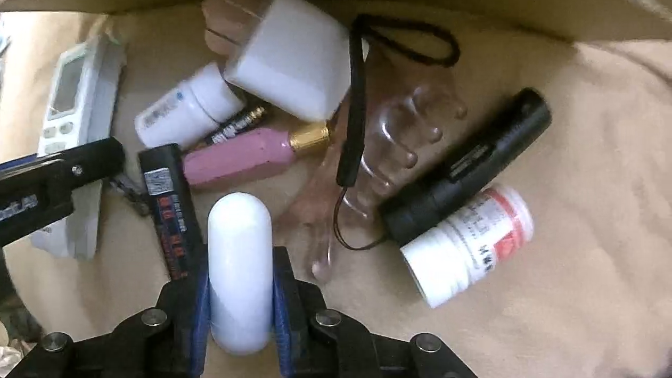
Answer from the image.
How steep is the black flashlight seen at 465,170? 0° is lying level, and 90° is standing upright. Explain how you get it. Ends: right 543,95; left 378,238
Axis, left to right (right, down, forward): x=0.81, y=-0.58, z=-0.08
Up: x=-0.12, y=0.00, z=-0.99
Result: 1 deg.
